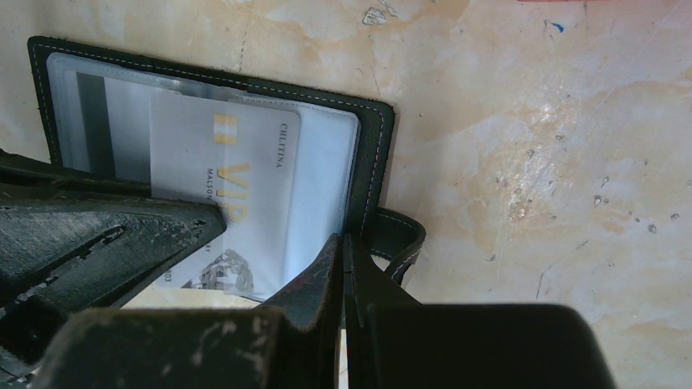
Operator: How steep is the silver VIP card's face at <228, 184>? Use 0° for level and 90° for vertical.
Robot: 11°
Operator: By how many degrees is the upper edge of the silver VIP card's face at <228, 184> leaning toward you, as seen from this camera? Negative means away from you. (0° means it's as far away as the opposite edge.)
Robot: 21
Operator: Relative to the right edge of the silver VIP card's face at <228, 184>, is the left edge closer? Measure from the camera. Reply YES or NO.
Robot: NO
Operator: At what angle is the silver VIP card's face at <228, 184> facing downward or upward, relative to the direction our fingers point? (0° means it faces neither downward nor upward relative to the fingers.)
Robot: upward by 29°
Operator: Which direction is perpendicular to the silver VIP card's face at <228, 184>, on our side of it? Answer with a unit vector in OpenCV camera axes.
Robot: (-0.07, 0.36, -0.93)
